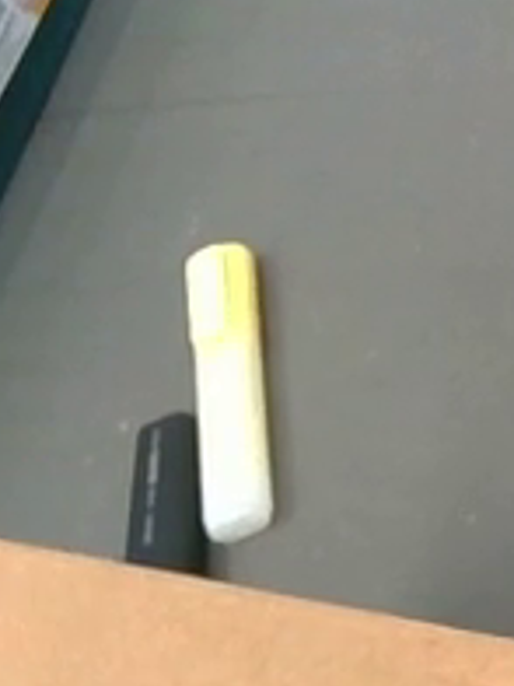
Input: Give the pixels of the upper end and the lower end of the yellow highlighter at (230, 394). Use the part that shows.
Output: (219, 242) and (241, 540)
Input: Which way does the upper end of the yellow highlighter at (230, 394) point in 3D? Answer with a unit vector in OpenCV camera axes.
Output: x=-0.04, y=-0.80, z=0.60
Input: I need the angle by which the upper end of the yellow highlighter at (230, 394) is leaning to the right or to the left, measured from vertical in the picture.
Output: To the left by 4 deg.
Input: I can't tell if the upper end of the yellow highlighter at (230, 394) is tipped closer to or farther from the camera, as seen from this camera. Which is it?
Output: Farther from the camera.
